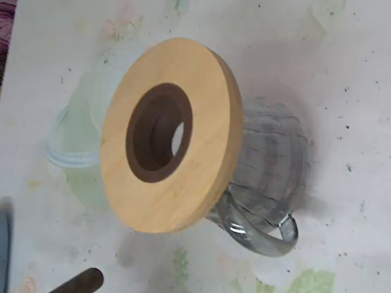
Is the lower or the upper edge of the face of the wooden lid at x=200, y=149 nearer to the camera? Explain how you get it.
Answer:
Normal (right, down, forward): [-0.72, -0.20, -0.67]
Result: the lower edge
